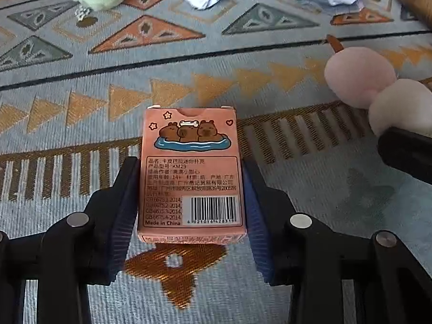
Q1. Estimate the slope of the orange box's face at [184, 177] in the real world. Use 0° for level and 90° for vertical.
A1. 6°

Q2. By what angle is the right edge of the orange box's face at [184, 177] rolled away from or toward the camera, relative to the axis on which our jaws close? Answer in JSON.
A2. {"direction": "away", "degrees": 1}

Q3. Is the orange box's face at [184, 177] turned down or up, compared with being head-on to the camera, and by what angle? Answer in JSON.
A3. {"direction": "up", "degrees": 20}

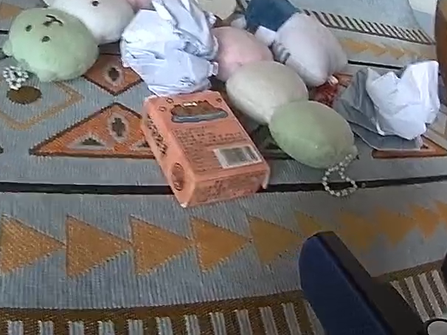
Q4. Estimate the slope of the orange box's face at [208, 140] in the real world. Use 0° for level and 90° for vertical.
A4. 2°

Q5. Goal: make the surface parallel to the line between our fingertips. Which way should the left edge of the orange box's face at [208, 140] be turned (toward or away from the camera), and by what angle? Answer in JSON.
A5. {"turn": "away", "degrees": 6}

